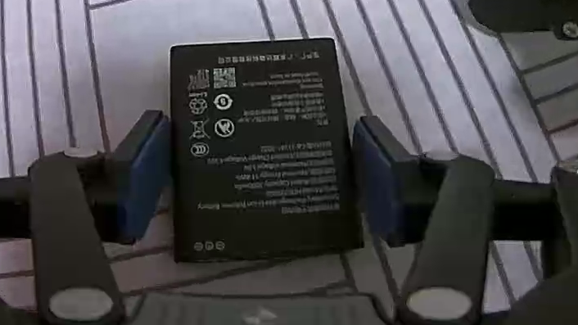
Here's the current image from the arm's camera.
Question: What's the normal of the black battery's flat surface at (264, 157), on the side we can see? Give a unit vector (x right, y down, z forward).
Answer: [0.04, -0.28, -0.96]

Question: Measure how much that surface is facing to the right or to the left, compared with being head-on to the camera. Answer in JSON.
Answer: {"direction": "none", "degrees": 0}

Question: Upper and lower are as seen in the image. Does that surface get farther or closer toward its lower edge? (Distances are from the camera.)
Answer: closer

